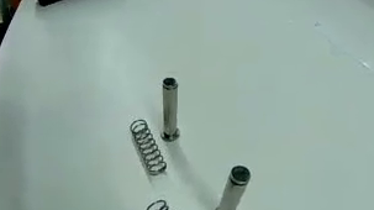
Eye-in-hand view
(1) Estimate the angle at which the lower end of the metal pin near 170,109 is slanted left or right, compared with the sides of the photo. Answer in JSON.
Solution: {"direction": "none", "degrees": 0}
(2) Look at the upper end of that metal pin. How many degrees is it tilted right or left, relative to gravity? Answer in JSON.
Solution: {"direction": "none", "degrees": 0}
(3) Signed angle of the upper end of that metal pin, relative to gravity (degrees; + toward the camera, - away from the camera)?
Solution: 1
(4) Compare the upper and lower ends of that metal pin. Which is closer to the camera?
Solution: the upper end
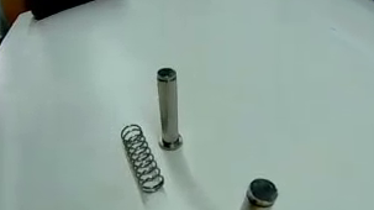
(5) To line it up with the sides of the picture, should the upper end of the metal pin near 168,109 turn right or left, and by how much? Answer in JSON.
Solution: {"turn": "right", "degrees": 4}
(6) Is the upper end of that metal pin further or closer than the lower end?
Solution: closer
